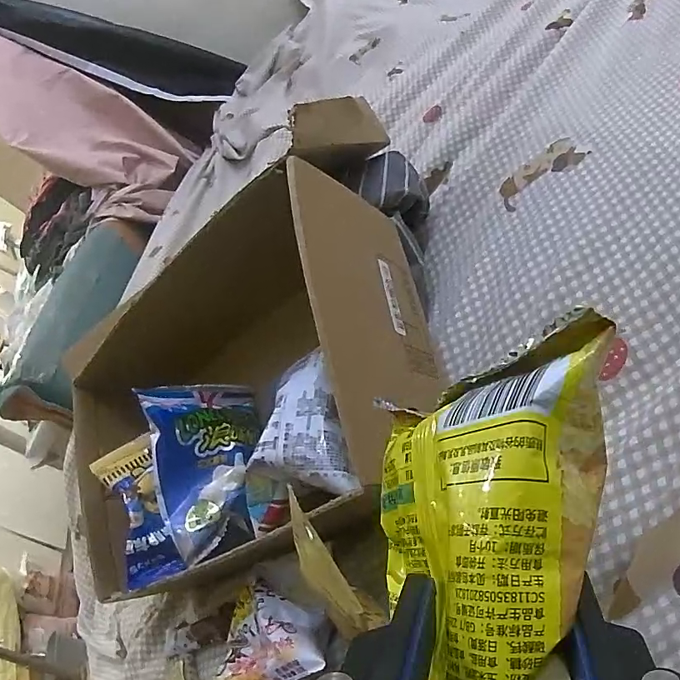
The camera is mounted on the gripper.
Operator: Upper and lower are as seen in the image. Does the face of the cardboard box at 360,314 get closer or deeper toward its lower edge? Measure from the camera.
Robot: Closer.
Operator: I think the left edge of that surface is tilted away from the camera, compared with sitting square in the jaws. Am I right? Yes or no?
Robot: No.
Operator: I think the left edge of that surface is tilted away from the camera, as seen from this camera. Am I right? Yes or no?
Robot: No.
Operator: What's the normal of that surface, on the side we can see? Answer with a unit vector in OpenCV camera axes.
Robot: (0.72, -0.45, -0.52)
